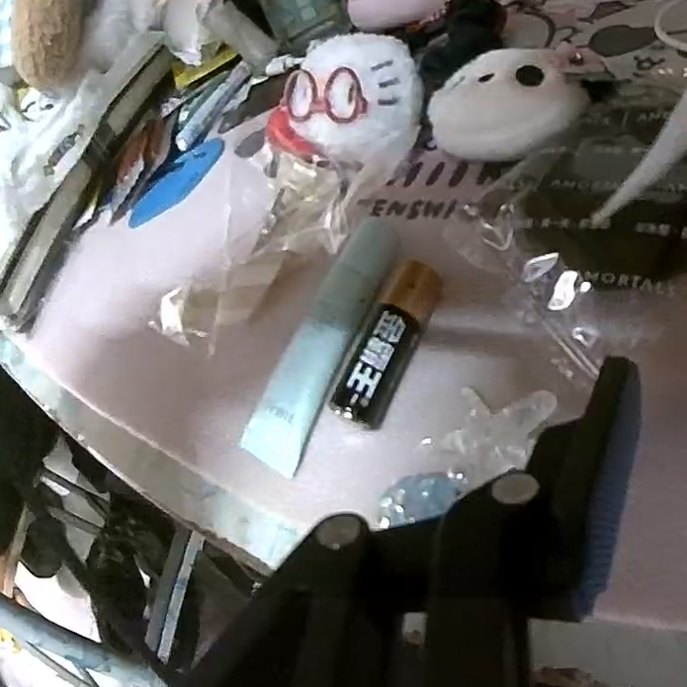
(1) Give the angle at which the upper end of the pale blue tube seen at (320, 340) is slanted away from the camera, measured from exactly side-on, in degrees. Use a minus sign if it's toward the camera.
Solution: 8
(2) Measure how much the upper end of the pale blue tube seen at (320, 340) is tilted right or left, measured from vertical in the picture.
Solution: right by 27 deg
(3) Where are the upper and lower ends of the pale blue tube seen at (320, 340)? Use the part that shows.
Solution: (386, 223) and (263, 462)
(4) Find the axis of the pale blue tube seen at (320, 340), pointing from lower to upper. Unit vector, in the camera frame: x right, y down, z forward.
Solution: (0.49, -0.86, 0.15)
